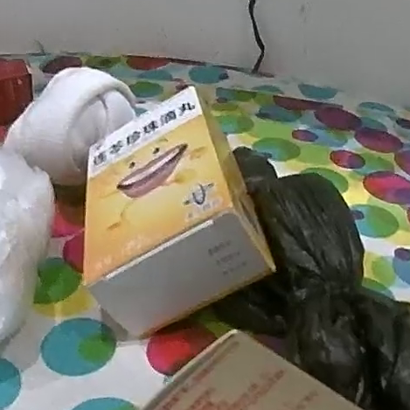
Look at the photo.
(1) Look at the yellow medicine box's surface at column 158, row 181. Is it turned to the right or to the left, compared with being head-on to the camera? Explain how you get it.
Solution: Normal (right, down, forward): [-0.47, -0.67, -0.58]
Result: To the left.
